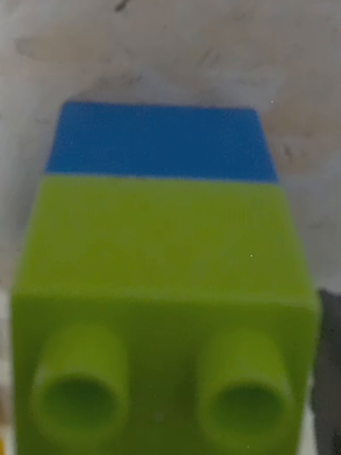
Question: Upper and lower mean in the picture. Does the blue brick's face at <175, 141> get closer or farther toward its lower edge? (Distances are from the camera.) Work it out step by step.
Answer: Normal (right, down, forward): x=0.05, y=-0.70, z=-0.71
Result: closer

